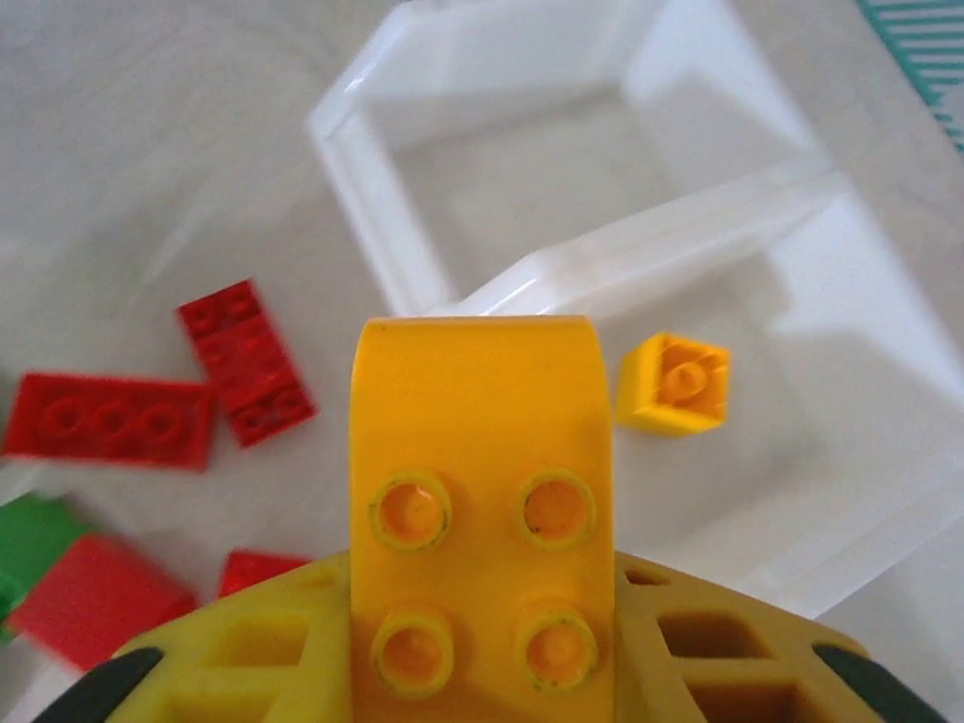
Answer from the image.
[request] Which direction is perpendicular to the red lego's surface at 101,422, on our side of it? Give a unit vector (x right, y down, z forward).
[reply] [0.23, -0.32, -0.92]
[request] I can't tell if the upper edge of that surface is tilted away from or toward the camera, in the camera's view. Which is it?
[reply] away from the camera
